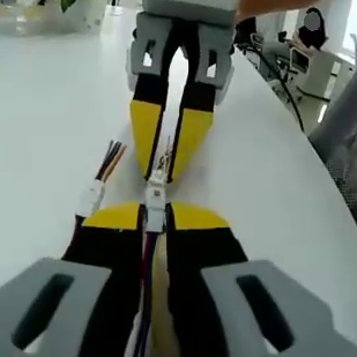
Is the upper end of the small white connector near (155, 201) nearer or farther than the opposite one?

farther

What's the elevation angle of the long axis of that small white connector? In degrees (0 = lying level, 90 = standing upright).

4°

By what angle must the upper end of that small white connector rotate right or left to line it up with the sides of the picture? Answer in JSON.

{"turn": "left", "degrees": 3}

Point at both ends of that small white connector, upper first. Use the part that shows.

(157, 169) and (154, 232)

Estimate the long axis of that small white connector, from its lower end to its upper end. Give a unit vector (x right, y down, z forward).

[-0.05, -0.62, 0.78]

